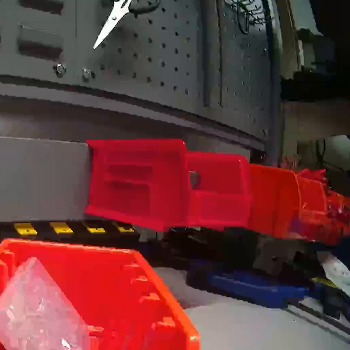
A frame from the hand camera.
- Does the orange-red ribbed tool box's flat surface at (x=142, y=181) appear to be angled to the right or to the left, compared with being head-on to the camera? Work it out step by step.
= Normal (right, down, forward): x=-0.65, y=-0.02, z=-0.76
Result: left
